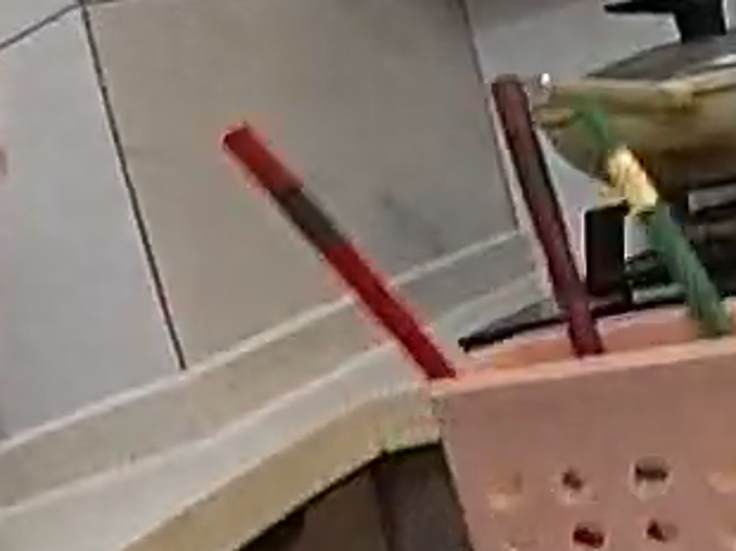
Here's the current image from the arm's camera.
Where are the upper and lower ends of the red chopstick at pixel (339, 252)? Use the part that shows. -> (230, 127) and (448, 381)
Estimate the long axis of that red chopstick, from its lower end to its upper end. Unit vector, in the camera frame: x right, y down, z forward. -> x=-0.63, y=-0.77, z=0.05
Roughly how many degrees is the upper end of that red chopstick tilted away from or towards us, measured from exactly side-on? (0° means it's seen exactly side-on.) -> away by 4 deg
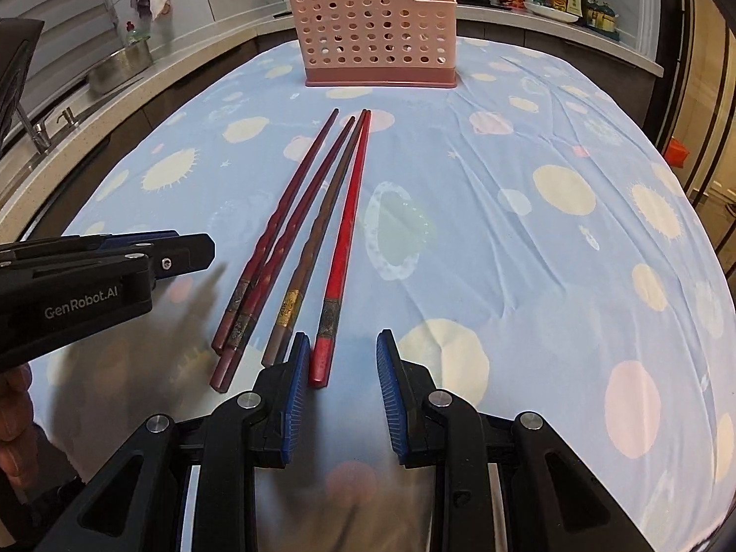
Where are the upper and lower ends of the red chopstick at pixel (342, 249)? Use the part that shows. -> (369, 111) and (316, 388)
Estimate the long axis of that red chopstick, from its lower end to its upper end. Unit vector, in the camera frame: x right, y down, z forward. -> x=0.10, y=-0.82, z=0.57
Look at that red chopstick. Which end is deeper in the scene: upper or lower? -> upper
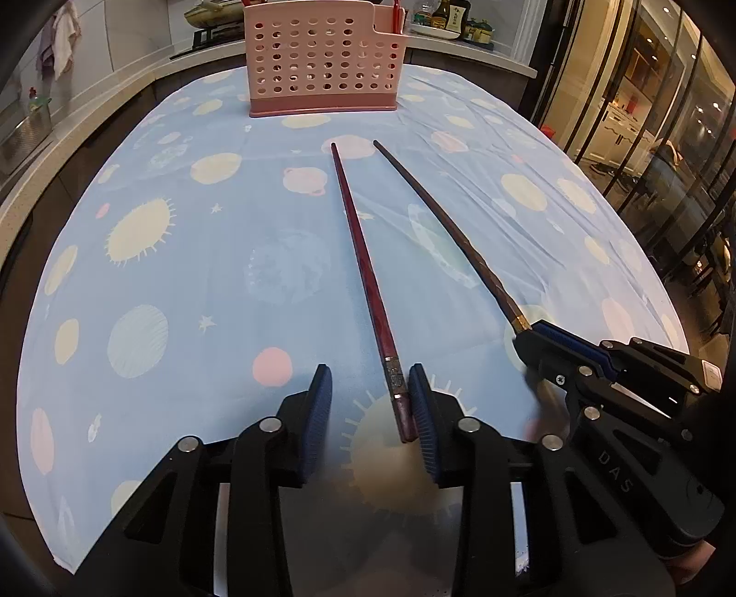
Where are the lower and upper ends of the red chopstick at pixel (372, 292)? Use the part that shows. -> (411, 441) and (332, 143)
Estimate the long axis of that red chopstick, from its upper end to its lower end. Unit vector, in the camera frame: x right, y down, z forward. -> x=0.21, y=0.84, z=-0.49
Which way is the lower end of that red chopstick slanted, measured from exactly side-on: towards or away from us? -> towards
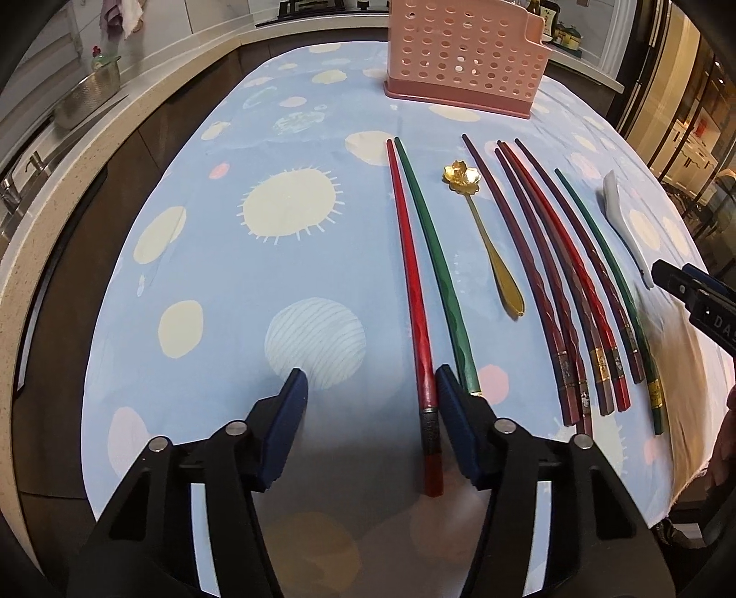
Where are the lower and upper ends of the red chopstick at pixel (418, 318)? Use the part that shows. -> (434, 497) and (388, 139)
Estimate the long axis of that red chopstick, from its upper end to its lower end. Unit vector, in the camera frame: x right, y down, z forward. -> x=0.05, y=0.89, z=-0.45
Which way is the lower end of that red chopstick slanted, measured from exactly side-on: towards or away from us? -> towards
